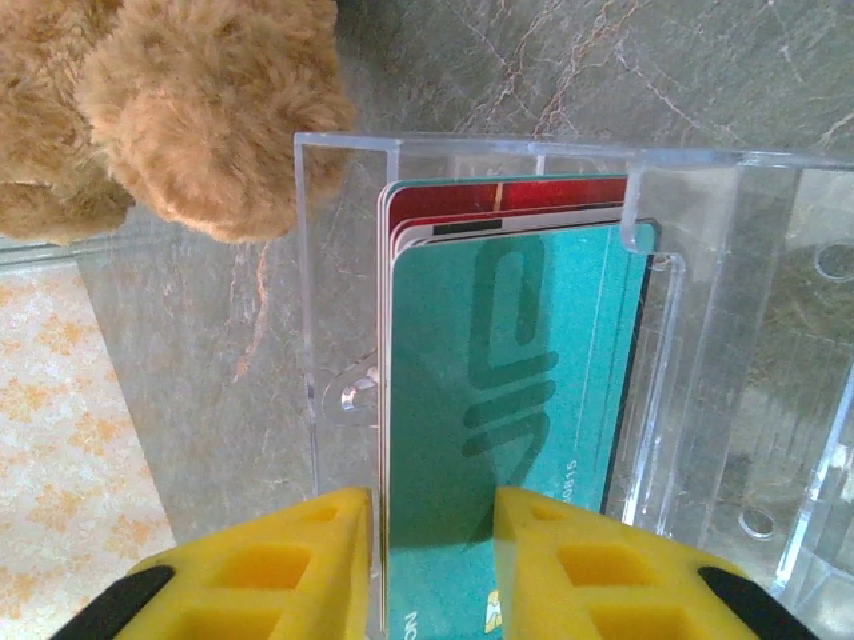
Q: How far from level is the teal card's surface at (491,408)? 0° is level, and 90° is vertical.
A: 76°
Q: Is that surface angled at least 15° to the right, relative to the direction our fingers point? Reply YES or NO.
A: YES
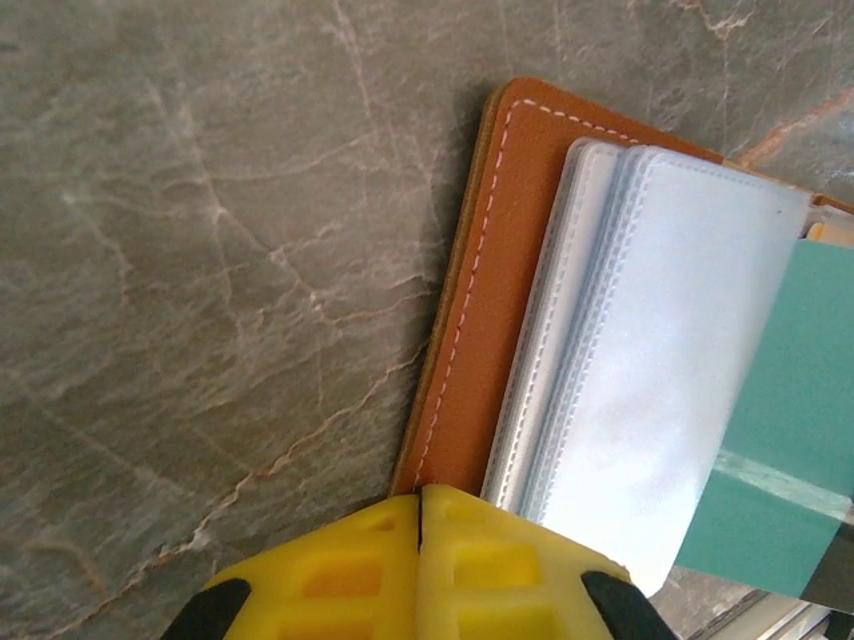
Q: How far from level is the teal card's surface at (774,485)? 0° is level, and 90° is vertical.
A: 37°
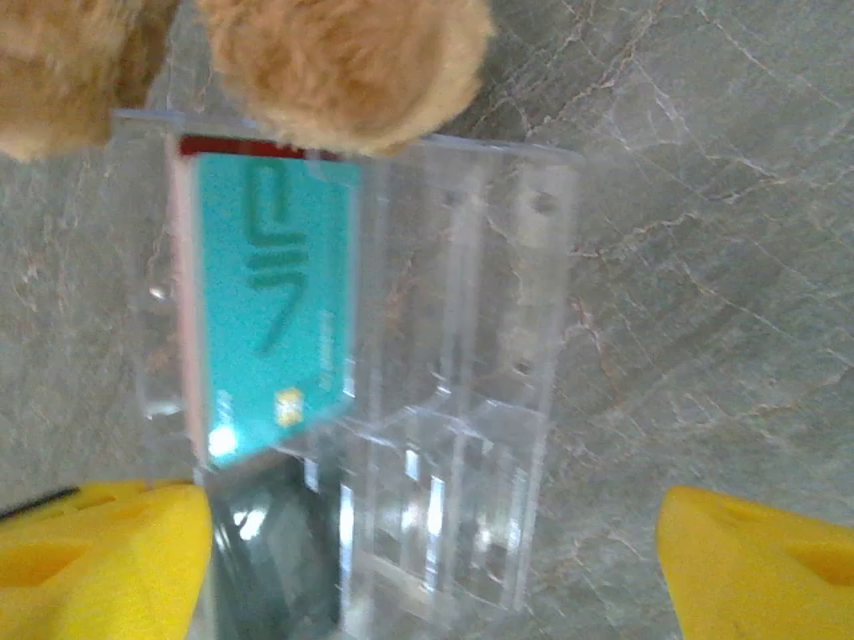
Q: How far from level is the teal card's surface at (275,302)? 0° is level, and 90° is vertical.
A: 80°
